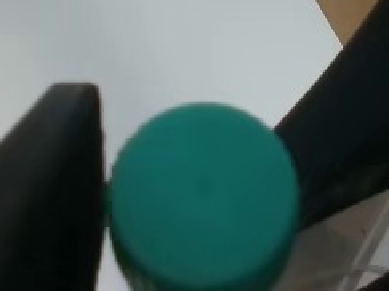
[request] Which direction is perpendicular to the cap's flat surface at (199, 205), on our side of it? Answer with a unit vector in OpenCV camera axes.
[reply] [-0.01, -0.40, -0.92]
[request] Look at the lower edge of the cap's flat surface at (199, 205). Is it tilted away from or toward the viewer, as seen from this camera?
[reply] toward the viewer
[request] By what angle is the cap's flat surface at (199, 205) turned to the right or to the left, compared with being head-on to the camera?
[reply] 0 degrees
